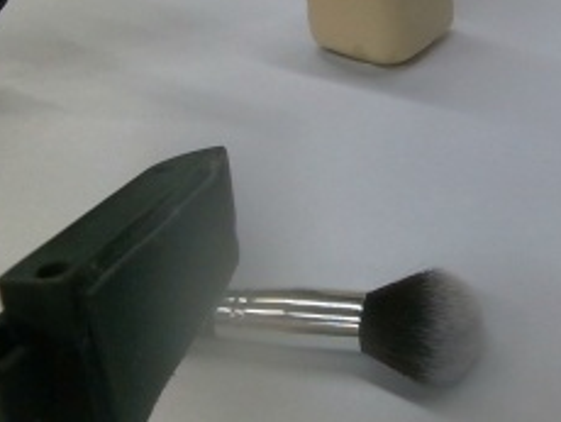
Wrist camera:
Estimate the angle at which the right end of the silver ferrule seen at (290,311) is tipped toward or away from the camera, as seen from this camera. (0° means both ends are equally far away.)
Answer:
27 deg toward
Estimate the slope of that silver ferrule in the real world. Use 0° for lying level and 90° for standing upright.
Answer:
7 deg
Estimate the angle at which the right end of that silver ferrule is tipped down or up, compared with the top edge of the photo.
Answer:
3 deg down
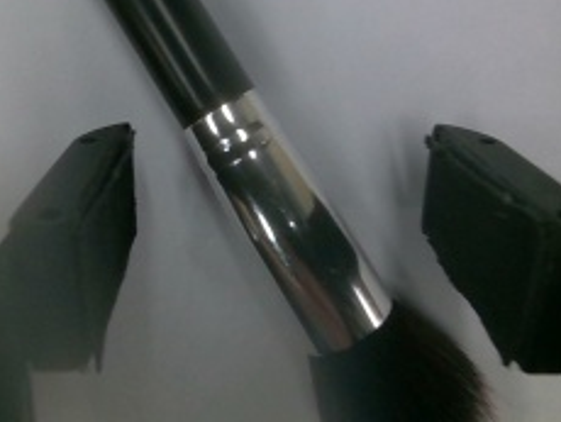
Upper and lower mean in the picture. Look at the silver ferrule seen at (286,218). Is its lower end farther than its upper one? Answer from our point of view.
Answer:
yep
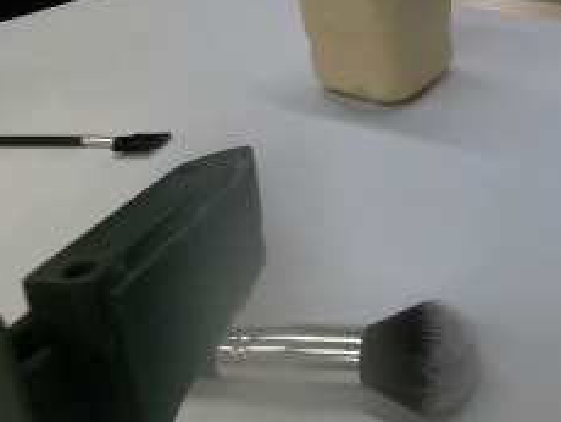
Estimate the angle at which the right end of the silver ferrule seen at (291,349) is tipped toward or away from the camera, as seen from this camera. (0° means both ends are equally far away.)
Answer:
25 deg toward
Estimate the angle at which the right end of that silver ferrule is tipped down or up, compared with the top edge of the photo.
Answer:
1 deg up
